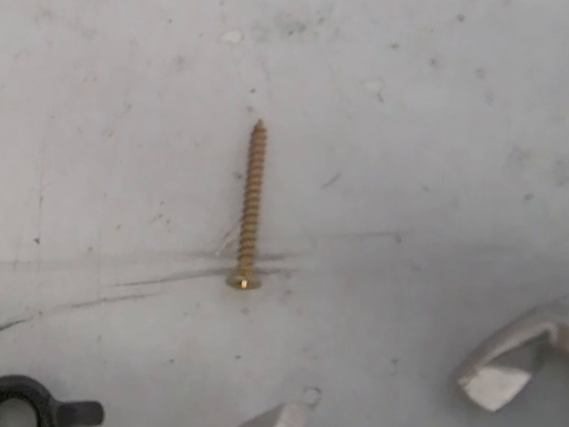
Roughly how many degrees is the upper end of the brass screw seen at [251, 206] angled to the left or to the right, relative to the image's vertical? 6 degrees to the right
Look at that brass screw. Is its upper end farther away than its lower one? yes
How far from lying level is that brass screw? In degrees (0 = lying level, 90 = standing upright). 5 degrees
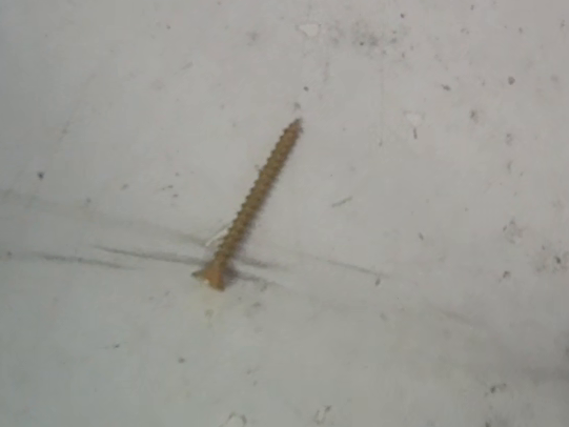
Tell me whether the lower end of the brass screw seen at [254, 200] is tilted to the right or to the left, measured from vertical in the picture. to the left
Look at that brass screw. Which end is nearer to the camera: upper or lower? the lower end
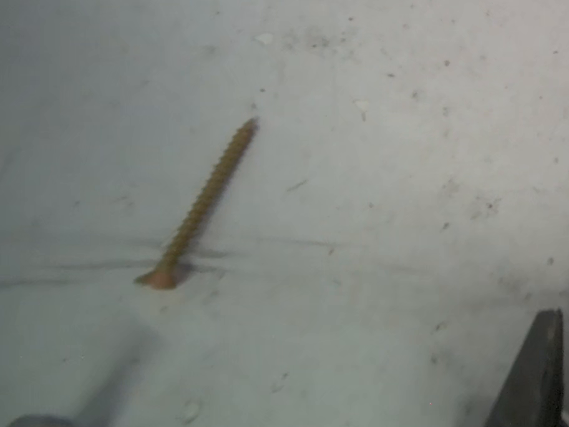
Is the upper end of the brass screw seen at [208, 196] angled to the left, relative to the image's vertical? no
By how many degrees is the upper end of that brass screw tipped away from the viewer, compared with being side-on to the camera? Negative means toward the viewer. -1
